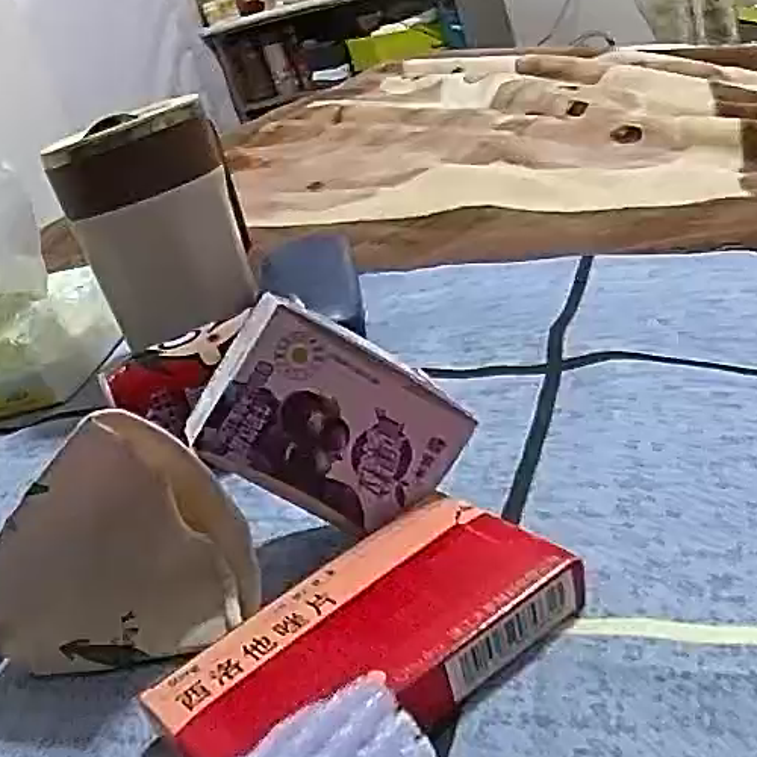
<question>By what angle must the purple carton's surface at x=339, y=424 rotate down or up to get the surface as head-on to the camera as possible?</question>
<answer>Turn it up by 13°</answer>
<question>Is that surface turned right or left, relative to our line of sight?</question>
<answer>Right</answer>
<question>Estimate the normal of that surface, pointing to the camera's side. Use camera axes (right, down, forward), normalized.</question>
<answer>x=0.27, y=0.18, z=-0.95</answer>
